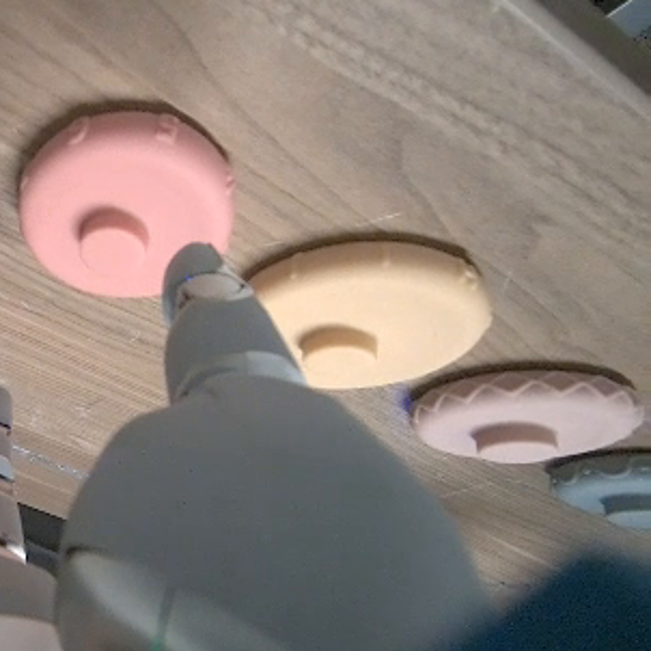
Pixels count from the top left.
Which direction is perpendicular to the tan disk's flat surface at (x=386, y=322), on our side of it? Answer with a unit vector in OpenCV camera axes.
(0.06, 0.82, -0.57)
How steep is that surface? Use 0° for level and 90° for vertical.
4 deg.
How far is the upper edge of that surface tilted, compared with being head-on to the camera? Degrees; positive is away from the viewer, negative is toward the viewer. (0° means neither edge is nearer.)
-56
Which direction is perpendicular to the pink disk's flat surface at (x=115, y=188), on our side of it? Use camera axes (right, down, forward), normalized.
(0.03, 0.80, -0.60)
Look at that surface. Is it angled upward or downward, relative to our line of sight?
Down.
